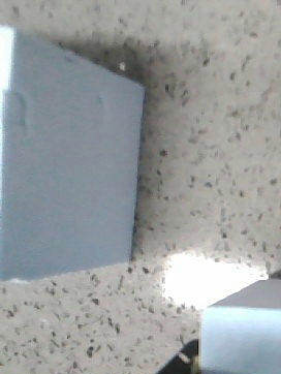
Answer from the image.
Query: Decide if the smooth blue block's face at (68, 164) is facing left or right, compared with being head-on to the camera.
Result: right
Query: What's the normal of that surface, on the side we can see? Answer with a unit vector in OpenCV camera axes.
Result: [0.88, 0.07, -0.48]
